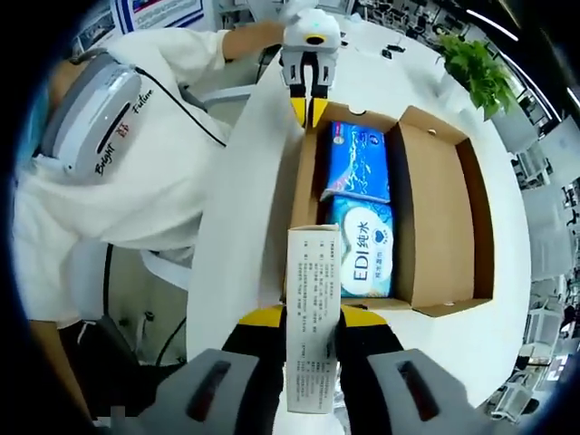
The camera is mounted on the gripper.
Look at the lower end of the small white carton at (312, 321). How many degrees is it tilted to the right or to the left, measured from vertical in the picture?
Left by 2°
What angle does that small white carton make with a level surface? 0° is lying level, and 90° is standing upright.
2°
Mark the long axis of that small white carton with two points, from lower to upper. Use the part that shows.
(309, 414) and (314, 225)
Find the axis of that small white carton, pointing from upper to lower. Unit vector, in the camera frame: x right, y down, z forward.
x=-0.04, y=0.96, z=-0.26
